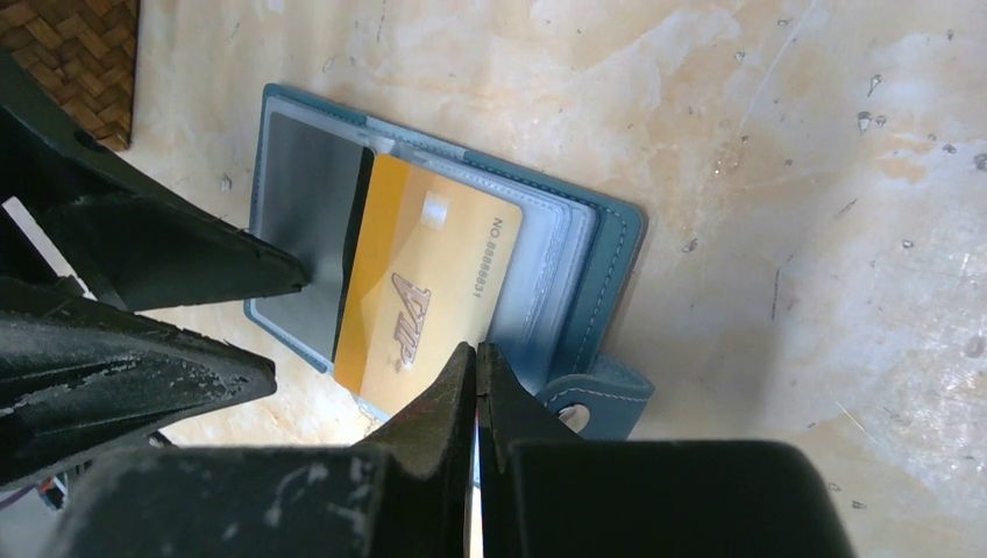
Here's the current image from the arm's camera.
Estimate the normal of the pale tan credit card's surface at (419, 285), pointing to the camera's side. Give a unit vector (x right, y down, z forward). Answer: (-0.52, 0.13, -0.84)
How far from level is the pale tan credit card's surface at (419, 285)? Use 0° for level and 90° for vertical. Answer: 1°
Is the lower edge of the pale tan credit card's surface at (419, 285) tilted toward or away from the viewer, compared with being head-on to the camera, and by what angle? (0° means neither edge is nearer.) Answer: away by 11°
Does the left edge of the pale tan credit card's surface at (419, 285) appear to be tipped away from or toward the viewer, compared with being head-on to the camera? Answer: away
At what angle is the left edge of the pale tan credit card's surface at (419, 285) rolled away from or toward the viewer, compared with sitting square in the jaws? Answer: away by 32°
